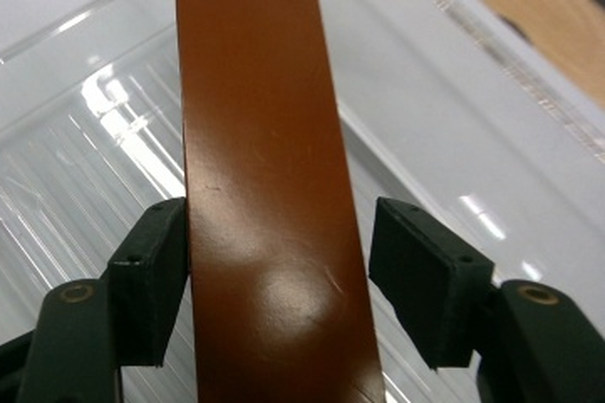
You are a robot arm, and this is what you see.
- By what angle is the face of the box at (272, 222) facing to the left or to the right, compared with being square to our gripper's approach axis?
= 1° right
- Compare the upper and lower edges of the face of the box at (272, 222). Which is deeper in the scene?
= upper
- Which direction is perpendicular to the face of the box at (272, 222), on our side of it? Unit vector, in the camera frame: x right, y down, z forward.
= [0.17, -0.29, -0.94]
